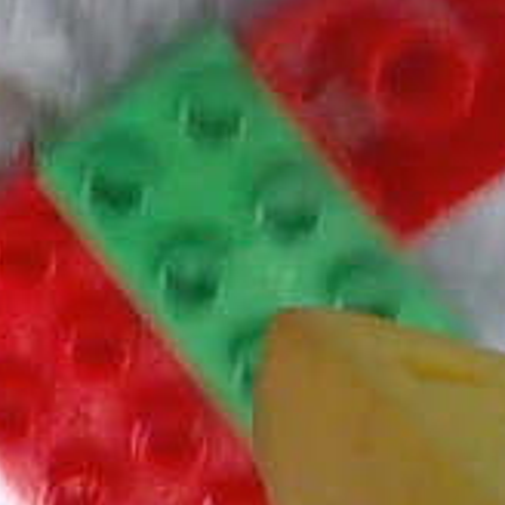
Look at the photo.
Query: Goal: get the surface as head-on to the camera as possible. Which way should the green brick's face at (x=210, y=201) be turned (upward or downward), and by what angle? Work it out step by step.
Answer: Normal (right, down, forward): [0.13, 0.33, -0.93]
Result: turn it 18 degrees up
